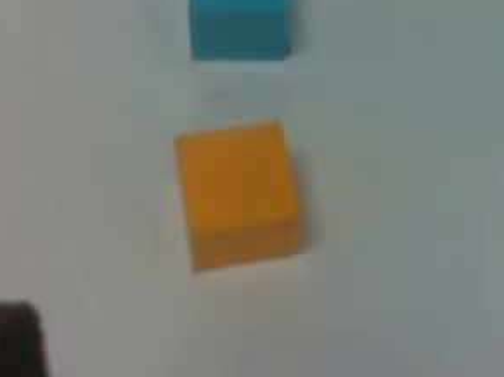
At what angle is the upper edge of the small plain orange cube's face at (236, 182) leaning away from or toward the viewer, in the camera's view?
away by 25 degrees

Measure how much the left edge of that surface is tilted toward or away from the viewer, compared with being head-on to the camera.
toward by 2 degrees

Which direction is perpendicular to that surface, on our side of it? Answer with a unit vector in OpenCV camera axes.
(0.04, -0.42, -0.90)

